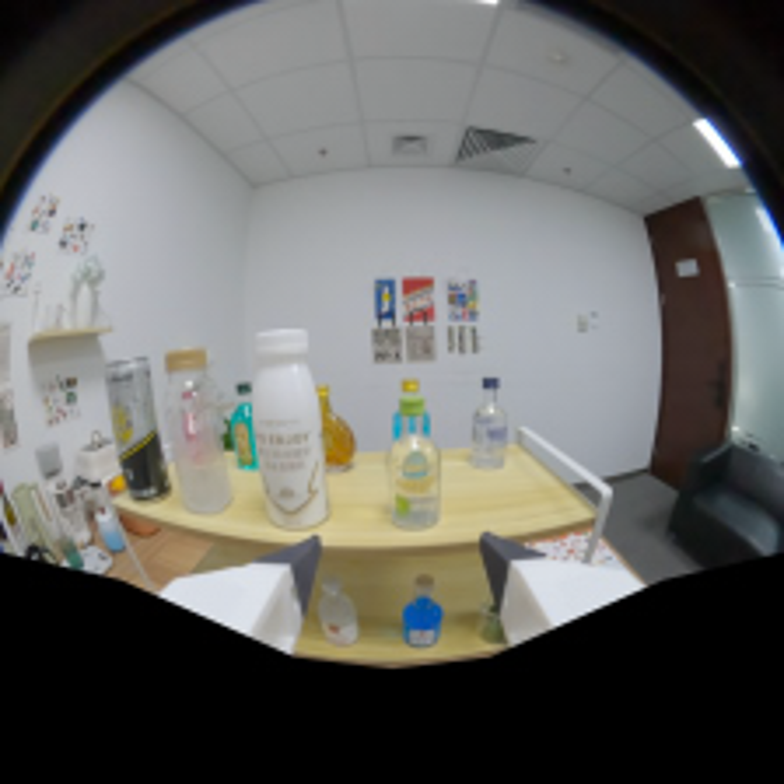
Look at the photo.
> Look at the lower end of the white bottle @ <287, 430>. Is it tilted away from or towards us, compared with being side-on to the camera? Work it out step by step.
Ends: lower <305, 527>; upper <276, 332>
Axis, upper to lower (right, down, forward): (0.09, 0.99, 0.08)
Result: Away from us
